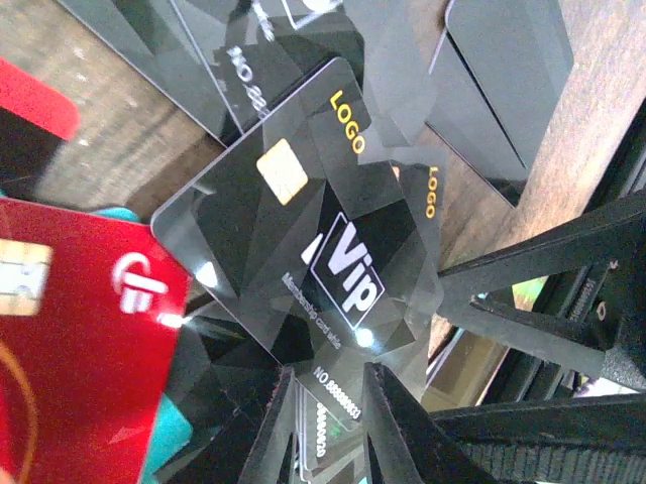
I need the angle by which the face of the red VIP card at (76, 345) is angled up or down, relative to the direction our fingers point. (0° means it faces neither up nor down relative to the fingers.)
8 degrees up

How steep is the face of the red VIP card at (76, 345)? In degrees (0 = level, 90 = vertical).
1 degree

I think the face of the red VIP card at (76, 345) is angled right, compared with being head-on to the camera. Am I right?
yes

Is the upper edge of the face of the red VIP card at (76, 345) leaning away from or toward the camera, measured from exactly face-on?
toward the camera

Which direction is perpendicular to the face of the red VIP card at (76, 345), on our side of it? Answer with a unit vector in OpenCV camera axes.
[0.66, 0.21, -0.72]

